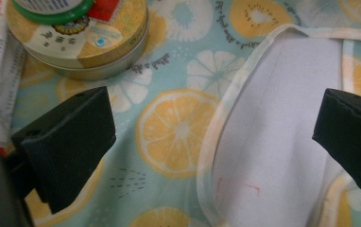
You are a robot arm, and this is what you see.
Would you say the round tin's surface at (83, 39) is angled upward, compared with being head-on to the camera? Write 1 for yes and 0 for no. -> 1
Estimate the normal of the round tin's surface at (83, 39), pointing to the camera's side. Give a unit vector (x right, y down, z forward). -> (0.05, -0.33, -0.94)
